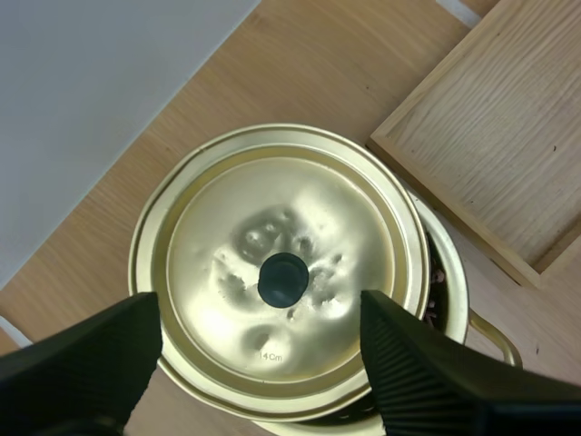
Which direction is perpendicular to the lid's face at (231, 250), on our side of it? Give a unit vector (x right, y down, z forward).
x=-0.03, y=0.04, z=-1.00
